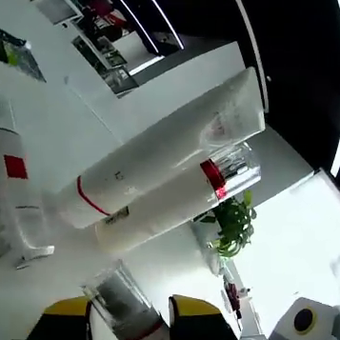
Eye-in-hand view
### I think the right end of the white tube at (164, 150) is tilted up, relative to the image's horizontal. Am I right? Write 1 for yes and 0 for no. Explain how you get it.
Ends: right (267, 90); left (63, 218)
Result: 1

